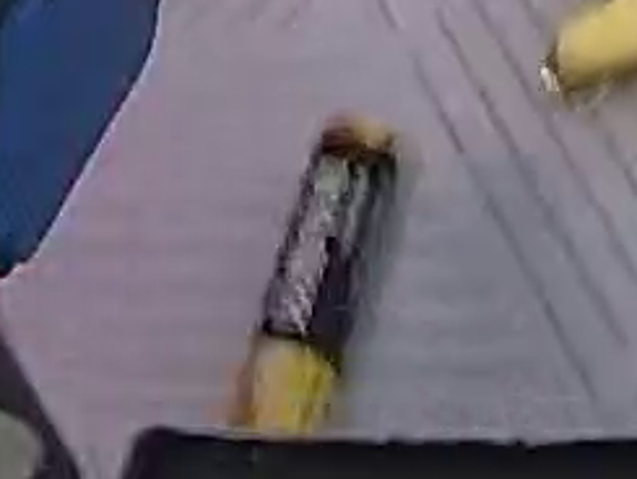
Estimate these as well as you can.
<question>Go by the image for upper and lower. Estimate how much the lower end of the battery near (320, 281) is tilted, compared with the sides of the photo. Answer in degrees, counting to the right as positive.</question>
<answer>-16</answer>
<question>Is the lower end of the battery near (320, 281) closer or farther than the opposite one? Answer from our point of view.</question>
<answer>Closer</answer>
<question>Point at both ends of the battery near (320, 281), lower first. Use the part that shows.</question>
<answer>(275, 440) and (364, 121)</answer>
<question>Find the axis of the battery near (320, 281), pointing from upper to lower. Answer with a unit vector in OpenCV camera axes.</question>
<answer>(-0.25, 0.88, -0.41)</answer>
